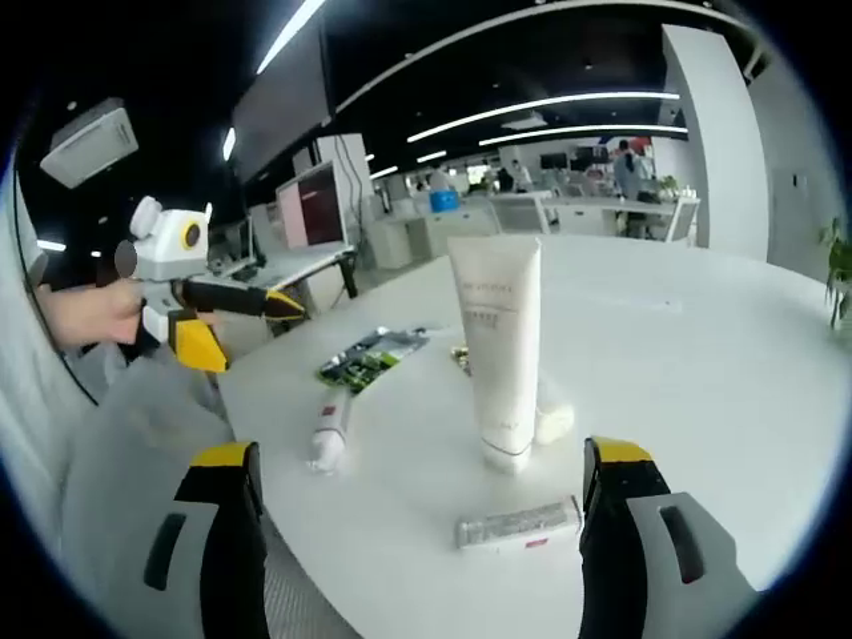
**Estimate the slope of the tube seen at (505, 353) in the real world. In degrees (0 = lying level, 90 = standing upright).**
87°

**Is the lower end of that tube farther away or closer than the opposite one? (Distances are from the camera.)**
farther away

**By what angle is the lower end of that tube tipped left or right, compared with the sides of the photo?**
right by 3°

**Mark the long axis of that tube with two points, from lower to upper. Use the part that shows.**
(505, 472) and (495, 233)

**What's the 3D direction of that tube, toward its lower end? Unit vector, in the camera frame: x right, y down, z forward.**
[0.17, 0.91, 0.37]

